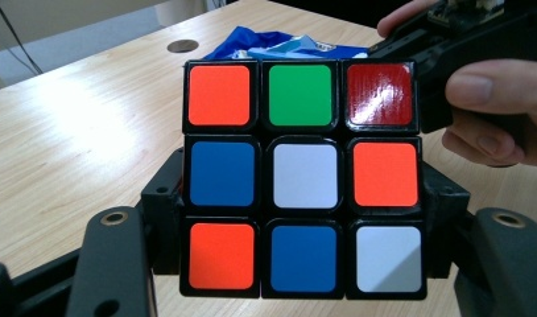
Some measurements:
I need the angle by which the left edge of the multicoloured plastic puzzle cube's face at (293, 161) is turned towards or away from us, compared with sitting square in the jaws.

4 degrees away

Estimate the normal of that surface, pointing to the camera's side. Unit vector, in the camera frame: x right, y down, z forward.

x=-0.04, y=0.00, z=-1.00

